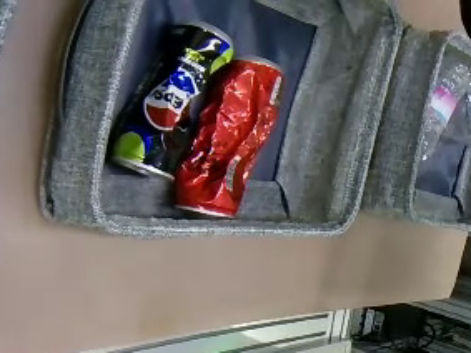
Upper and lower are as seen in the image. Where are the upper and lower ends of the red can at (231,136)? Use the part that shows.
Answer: (264,59) and (201,214)
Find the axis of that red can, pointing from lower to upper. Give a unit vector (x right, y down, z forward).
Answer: x=0.33, y=-0.94, z=0.08
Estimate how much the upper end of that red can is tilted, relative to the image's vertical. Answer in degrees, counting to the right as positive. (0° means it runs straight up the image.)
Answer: 22
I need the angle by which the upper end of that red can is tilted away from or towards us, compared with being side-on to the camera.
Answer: Away by 8°
